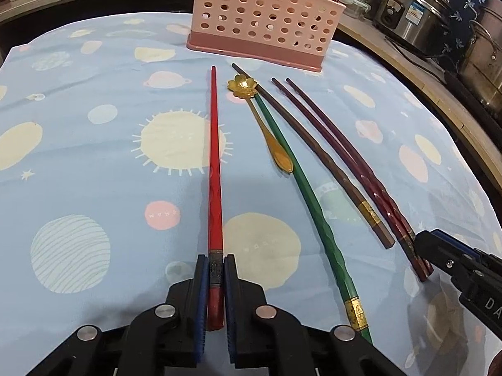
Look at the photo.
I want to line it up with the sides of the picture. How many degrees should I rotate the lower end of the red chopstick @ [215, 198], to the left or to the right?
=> Turn it left by 1 degree.
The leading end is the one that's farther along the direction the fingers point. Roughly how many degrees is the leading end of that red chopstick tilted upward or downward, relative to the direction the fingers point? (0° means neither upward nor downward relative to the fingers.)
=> Up by 38 degrees.
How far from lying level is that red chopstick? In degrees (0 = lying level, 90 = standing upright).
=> 2 degrees.
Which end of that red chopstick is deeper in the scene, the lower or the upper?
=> Upper.
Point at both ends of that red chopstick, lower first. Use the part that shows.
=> [216, 330] and [213, 66]
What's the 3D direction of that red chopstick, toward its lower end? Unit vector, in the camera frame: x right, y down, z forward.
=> x=0.10, y=0.79, z=-0.61
